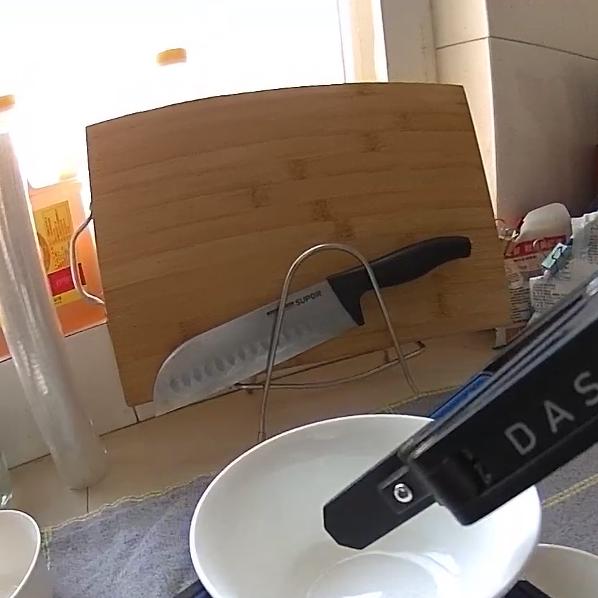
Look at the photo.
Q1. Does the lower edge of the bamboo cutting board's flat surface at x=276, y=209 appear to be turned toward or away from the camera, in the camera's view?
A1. toward the camera

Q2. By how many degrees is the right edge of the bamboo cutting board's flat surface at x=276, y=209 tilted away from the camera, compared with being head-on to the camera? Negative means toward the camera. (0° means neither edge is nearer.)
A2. 7

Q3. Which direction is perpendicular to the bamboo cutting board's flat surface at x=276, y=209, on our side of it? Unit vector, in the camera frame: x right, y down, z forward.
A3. x=0.16, y=-0.12, z=-0.98

